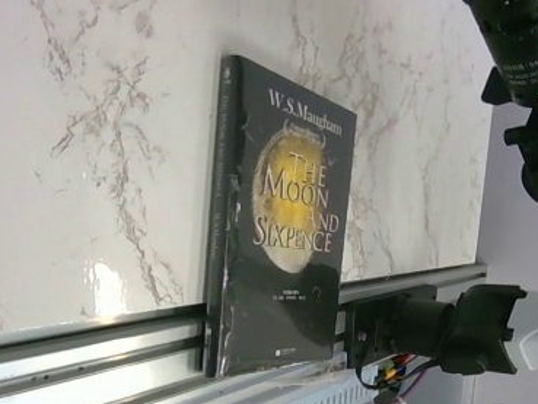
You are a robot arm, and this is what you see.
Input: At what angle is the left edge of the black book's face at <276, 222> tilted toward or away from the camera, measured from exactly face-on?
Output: toward by 50 degrees
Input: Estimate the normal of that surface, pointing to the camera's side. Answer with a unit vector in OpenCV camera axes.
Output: [0.76, 0.02, -0.65]
